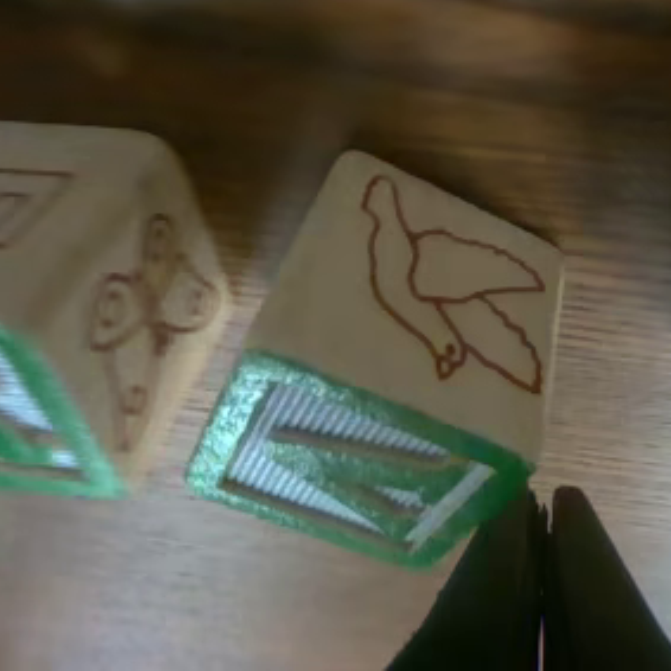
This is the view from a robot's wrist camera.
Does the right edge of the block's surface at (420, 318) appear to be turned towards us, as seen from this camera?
No

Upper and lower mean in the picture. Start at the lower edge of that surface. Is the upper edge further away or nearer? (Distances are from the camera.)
Further away

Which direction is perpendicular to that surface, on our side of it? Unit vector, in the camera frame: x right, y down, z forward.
x=0.20, y=-0.43, z=-0.88

